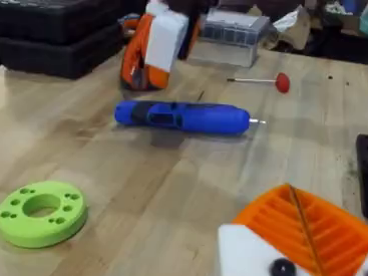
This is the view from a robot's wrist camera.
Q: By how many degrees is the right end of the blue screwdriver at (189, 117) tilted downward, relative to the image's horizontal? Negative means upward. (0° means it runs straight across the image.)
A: 4
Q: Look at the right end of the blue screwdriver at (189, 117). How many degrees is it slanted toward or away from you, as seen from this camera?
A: Toward by 8 degrees.
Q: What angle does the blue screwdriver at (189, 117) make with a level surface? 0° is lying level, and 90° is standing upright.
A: 2 degrees.
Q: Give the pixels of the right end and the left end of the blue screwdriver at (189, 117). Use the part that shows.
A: (262, 122) and (114, 111)
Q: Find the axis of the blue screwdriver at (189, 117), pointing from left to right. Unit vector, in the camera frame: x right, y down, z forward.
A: x=0.99, y=0.08, z=-0.14
